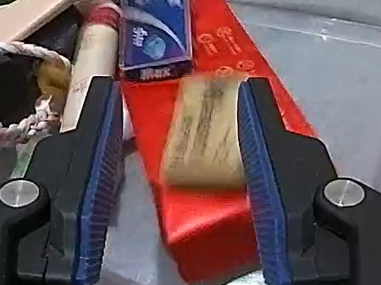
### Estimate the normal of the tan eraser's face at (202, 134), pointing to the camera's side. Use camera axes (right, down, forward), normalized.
[-0.16, -0.53, -0.83]

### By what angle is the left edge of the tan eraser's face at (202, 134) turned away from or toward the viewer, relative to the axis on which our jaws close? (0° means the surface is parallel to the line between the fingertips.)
11° away from the viewer

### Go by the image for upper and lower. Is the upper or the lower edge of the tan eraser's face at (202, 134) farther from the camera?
the upper edge

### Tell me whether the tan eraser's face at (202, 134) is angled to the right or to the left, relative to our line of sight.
to the left

